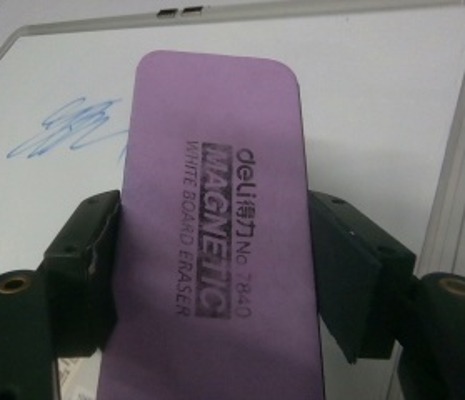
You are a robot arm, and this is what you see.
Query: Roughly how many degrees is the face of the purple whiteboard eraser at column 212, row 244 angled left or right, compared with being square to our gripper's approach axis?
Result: left by 1 degree
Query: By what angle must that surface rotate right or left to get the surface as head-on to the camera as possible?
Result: turn it left by 6 degrees
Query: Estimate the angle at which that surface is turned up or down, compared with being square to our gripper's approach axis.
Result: up by 38 degrees
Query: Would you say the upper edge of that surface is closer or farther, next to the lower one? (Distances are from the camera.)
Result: farther
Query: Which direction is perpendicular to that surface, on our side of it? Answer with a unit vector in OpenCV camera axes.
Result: [0.14, -0.34, -0.93]
